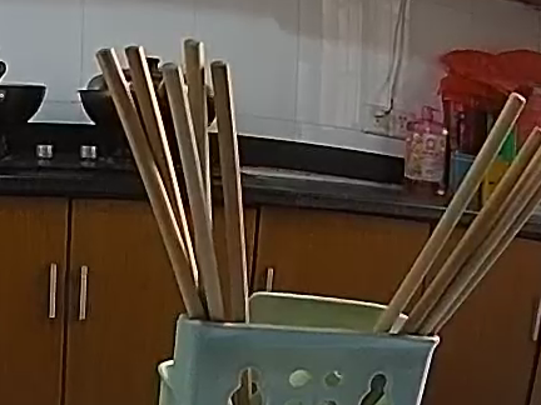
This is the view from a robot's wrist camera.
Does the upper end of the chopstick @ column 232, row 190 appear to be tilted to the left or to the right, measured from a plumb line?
left
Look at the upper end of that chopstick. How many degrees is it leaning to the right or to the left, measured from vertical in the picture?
left by 5 degrees
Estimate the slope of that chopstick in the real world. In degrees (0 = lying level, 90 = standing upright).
65 degrees
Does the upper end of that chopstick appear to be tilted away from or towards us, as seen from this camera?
towards
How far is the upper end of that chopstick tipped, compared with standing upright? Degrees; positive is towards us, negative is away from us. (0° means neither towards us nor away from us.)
24
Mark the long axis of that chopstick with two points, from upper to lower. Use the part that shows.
column 219, row 60 and column 240, row 321
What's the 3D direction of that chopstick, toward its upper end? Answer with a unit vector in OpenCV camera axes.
[-0.02, -0.89, -0.46]
